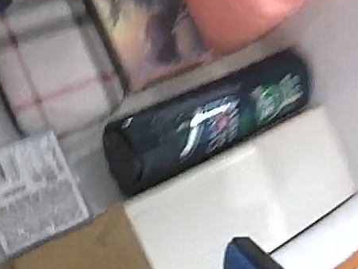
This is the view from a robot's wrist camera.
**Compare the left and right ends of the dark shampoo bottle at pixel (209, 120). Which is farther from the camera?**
right

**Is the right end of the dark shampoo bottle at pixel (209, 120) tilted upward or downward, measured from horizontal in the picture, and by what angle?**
up by 26 deg

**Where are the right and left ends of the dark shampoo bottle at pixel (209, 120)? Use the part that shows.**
(310, 69) and (108, 170)

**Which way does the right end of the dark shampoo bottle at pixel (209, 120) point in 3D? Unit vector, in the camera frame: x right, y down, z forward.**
x=0.77, y=-0.38, z=0.51

